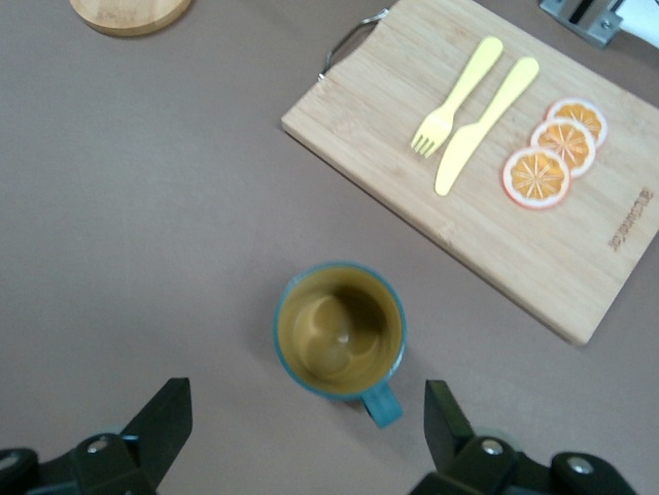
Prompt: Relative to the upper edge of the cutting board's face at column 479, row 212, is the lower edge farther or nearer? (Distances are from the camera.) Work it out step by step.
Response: Normal (right, down, forward): x=-0.01, y=-0.28, z=-0.96
Result: nearer

